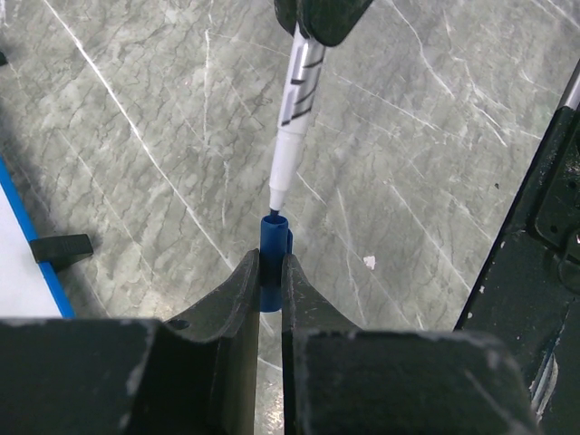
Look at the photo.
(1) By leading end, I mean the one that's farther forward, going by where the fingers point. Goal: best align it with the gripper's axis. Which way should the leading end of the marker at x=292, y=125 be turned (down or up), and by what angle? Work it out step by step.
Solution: Ends: upper x=314, y=28; lower x=273, y=211
Axis, lower to upper (right, down, forward): [0.21, -0.84, -0.49]
Fingers: [0.01, -0.77, 0.64]
Result: turn it down by 70°
